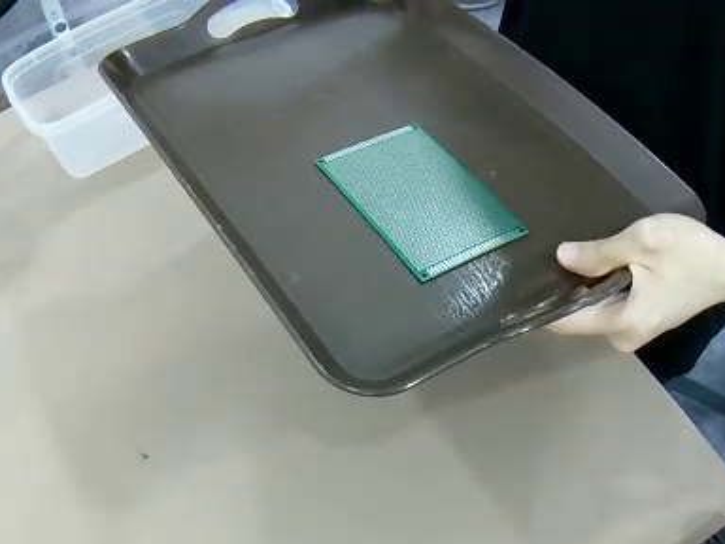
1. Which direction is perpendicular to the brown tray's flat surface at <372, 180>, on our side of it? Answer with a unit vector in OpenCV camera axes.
x=0.01, y=-0.64, z=-0.77
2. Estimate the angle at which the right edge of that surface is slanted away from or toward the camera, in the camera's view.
away from the camera by 2°
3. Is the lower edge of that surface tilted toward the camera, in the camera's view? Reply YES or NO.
YES
